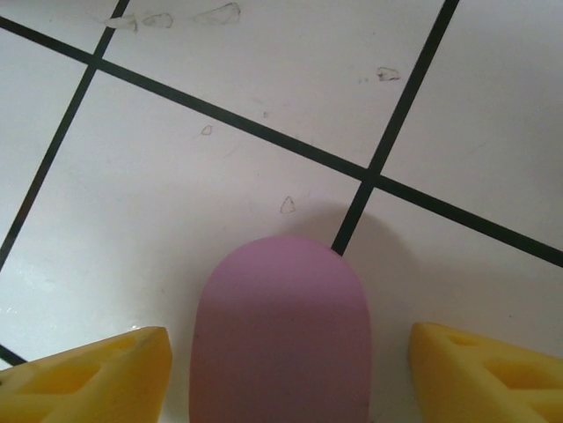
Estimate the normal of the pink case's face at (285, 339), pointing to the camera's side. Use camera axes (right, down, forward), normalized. x=-0.07, y=-0.23, z=-0.97
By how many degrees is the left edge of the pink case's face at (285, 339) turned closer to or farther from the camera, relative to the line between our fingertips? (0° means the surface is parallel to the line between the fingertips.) 3° farther from the camera
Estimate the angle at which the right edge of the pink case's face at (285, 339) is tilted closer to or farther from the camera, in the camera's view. 3° closer to the camera
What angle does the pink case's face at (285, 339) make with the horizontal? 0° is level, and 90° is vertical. 9°
